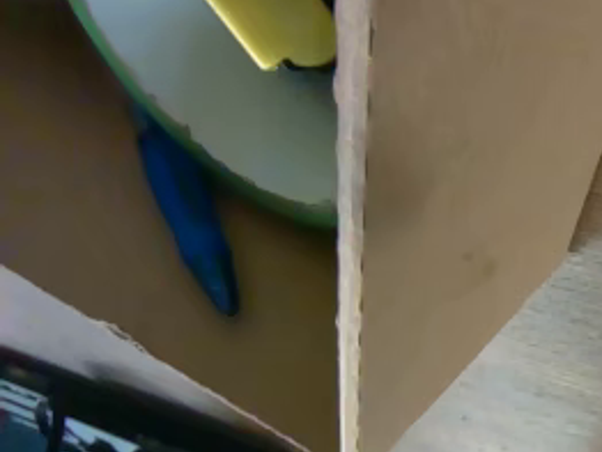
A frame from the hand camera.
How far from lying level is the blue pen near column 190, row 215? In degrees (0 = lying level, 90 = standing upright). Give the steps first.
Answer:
Ends: lower column 234, row 315; upper column 141, row 105
Axis, upper to lower (right, down, forward): [0.29, 0.77, -0.56]
Up: [-0.67, 0.55, -0.50]
Result: 30°
